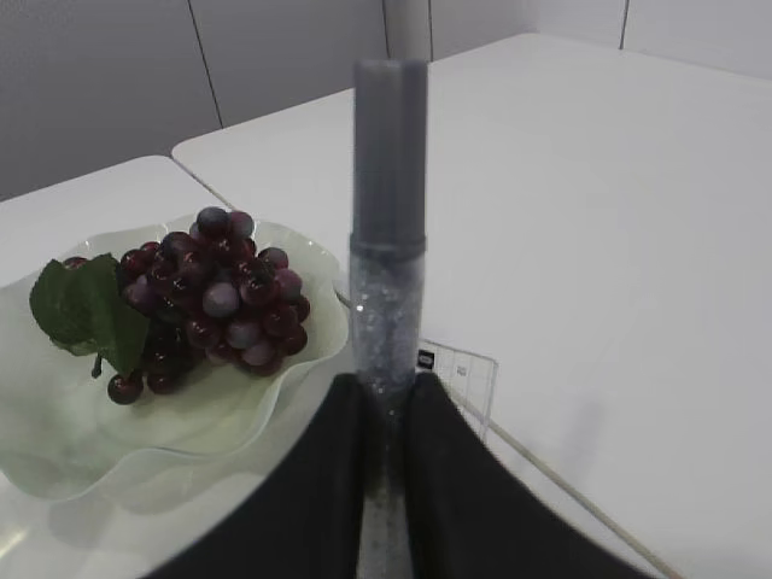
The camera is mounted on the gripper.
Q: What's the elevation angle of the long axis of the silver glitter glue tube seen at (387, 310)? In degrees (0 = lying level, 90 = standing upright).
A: 72°
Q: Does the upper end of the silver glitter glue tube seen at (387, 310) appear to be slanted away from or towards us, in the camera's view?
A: Towards
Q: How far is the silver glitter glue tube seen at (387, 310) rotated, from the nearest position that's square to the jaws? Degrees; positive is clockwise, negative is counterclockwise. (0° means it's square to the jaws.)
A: 0
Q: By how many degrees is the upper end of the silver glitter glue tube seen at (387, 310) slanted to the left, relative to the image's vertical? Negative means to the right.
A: -1
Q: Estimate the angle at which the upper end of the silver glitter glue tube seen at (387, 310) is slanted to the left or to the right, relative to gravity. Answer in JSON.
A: {"direction": "right", "degrees": 8}
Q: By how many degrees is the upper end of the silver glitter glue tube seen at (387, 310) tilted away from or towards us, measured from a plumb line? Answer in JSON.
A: {"direction": "away", "degrees": 16}
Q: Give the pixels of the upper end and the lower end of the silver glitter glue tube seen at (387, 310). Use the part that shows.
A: (390, 60) and (384, 578)
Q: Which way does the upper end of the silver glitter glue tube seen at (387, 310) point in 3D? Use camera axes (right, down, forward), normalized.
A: (0.01, -0.94, -0.35)
